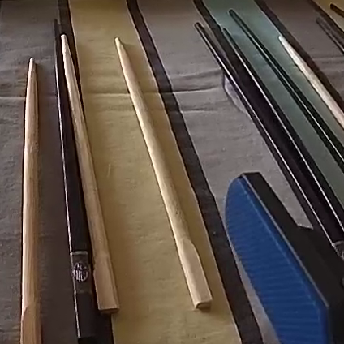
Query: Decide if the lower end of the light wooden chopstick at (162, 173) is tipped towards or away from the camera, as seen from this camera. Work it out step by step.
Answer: Ends: lower (204, 308); upper (117, 39)
Axis, upper to lower (right, down, forward): (0.24, 0.69, -0.68)
Result: Towards the camera.
